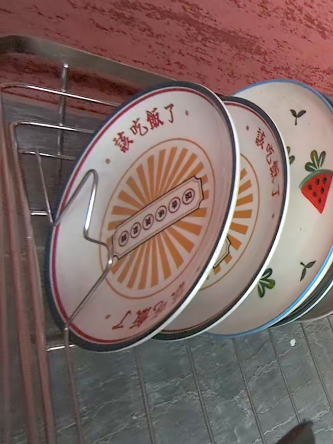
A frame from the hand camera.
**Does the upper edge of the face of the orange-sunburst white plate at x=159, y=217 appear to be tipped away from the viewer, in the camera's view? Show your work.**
Normal (right, down, forward): x=-0.83, y=-0.25, z=-0.50
Result: Yes

